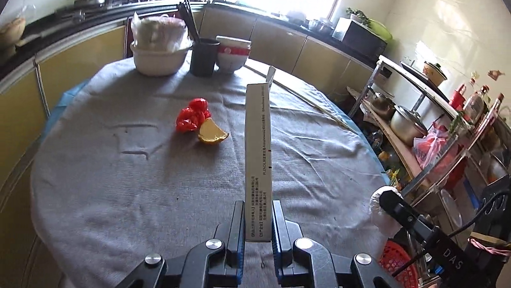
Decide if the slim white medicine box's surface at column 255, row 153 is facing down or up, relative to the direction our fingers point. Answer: up
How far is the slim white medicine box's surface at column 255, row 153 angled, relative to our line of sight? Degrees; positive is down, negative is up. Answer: -19
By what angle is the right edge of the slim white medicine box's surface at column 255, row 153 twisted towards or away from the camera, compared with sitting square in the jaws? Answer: towards by 7 degrees
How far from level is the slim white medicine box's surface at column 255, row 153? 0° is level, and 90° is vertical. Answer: 35 degrees
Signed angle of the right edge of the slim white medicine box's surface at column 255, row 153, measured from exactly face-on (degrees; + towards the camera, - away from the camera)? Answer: 7
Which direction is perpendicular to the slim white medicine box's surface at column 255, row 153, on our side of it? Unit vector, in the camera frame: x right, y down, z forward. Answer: x=-0.11, y=-0.37, z=-0.92
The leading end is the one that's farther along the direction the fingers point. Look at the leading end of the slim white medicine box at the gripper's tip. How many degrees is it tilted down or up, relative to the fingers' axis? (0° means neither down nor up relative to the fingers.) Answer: up by 56 degrees
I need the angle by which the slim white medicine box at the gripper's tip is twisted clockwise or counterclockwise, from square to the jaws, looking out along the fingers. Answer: counterclockwise by 1 degree
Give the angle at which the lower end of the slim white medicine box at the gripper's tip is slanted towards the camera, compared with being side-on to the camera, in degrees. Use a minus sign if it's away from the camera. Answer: 23
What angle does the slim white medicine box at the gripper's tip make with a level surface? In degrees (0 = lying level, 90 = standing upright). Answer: 25 degrees
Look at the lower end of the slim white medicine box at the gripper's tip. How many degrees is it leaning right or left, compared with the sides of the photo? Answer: right by 1 degree
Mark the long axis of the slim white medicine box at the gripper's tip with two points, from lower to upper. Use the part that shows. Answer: column 259, row 242 and column 256, row 66
